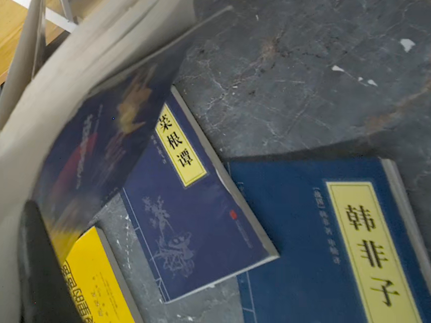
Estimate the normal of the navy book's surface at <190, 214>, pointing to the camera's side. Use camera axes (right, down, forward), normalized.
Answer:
[-0.52, -0.07, -0.85]
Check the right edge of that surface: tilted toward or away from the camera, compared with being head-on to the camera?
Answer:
toward
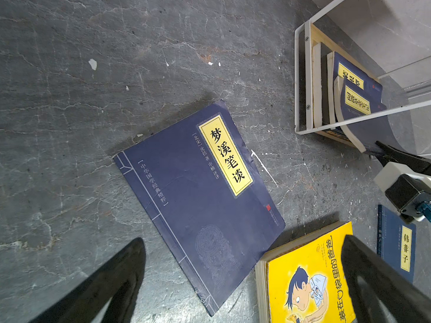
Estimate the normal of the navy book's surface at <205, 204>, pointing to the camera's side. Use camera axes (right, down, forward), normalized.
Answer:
[0.41, -0.05, -0.91]
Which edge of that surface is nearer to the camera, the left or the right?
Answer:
left
